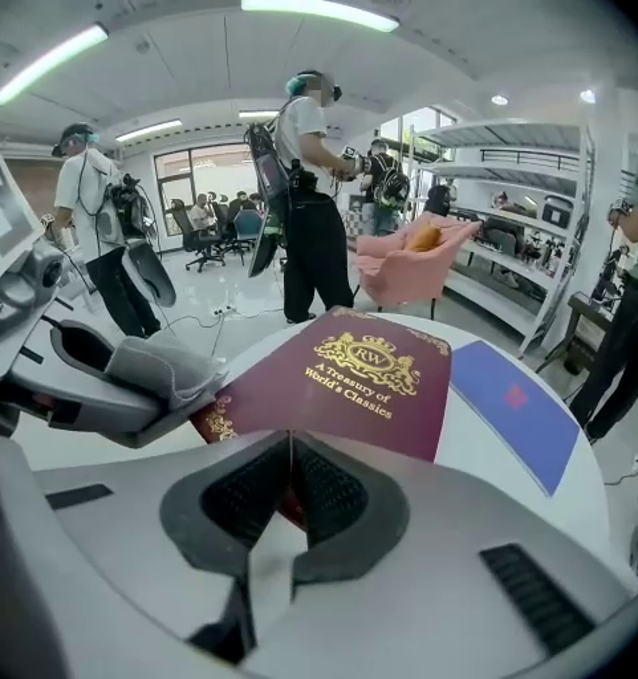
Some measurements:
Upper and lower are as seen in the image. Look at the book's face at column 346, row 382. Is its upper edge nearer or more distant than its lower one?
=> More distant
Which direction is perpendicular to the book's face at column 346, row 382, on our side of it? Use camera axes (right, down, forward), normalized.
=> [0.05, -0.80, -0.60]
